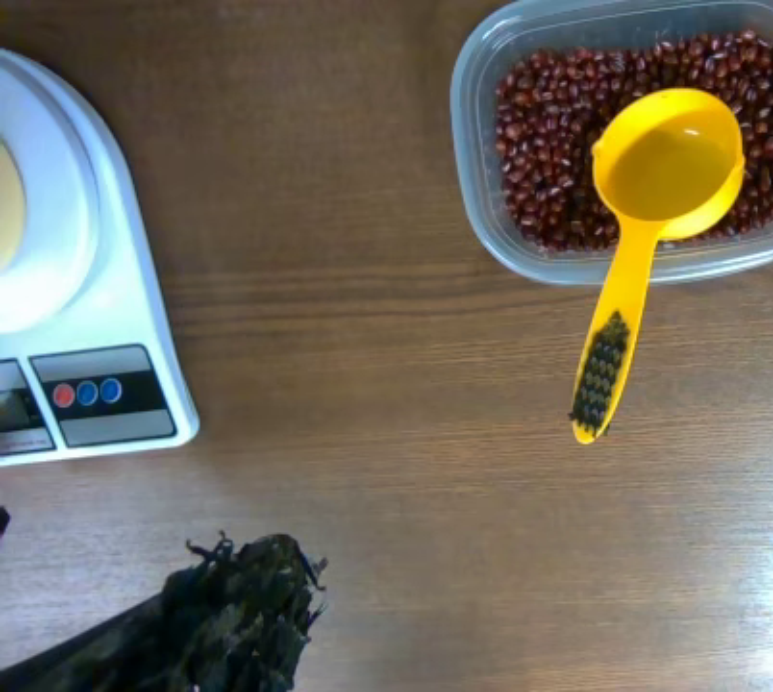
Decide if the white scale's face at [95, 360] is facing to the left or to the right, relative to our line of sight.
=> Left
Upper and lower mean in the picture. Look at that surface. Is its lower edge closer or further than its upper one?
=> Further
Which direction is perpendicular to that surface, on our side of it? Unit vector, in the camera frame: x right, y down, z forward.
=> x=-0.35, y=0.28, z=-0.89
